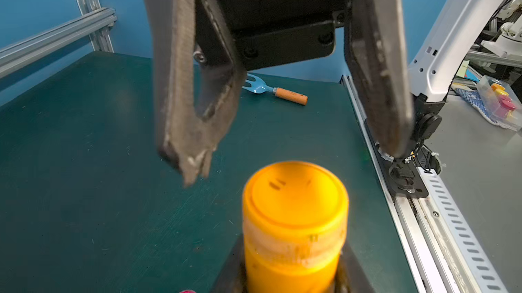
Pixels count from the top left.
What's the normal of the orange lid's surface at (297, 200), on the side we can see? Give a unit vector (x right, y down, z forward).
(-0.02, -0.79, -0.61)

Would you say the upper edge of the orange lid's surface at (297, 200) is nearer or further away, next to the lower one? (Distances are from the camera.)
Further away.

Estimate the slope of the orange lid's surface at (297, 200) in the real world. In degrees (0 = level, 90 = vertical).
10 degrees.

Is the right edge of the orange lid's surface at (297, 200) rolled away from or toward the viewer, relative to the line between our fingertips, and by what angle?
3 degrees away.

